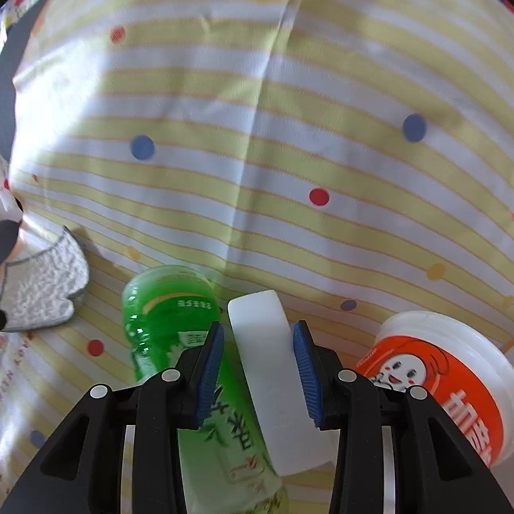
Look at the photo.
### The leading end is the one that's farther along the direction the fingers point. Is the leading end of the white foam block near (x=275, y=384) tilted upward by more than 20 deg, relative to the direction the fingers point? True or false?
True.

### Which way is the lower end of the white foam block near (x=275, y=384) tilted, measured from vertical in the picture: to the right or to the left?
To the right.

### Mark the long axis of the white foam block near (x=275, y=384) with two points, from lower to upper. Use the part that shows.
(x=302, y=471) and (x=249, y=294)

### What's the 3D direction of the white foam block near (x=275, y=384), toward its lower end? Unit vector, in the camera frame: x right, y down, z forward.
(0.25, 0.78, -0.58)

